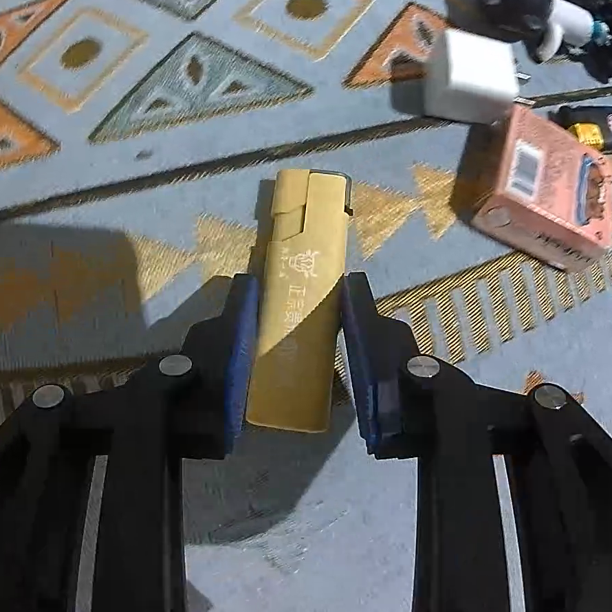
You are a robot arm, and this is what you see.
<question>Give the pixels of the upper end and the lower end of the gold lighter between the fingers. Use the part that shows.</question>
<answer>(313, 170) and (283, 430)</answer>
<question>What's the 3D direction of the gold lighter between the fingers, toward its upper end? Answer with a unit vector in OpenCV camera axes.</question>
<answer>[0.11, -0.99, 0.11]</answer>
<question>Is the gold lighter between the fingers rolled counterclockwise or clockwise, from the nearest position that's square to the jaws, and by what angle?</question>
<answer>8° clockwise</answer>
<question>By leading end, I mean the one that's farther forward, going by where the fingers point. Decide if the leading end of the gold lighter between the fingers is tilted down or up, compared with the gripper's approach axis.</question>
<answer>up</answer>
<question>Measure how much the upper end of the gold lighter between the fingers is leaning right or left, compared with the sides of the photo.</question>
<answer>7° right</answer>
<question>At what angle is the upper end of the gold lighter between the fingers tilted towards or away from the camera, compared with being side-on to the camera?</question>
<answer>8° away from the camera</answer>
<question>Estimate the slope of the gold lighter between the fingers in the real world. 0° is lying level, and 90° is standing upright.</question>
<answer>3°</answer>
